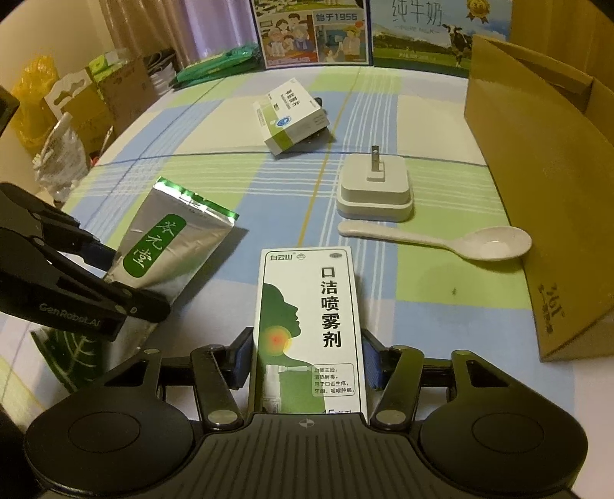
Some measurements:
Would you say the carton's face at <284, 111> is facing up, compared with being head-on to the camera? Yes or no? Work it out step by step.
Normal (right, down, forward): [-0.44, -0.46, -0.77]
Result: Yes.

